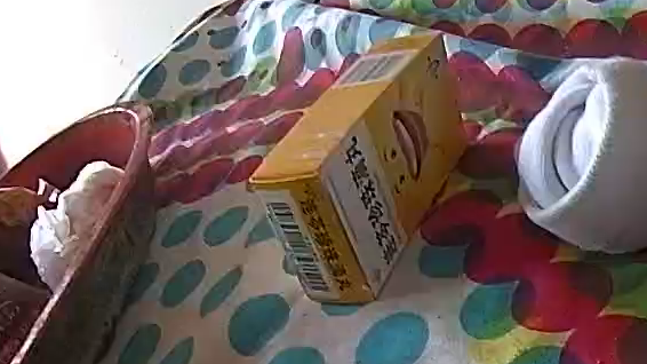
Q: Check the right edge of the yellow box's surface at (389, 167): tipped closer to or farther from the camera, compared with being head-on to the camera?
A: Farther.
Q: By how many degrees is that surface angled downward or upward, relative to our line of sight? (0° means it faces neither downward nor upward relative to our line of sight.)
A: 3° up.
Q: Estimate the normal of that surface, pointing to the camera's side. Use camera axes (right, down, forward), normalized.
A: [0.78, -0.04, -0.63]
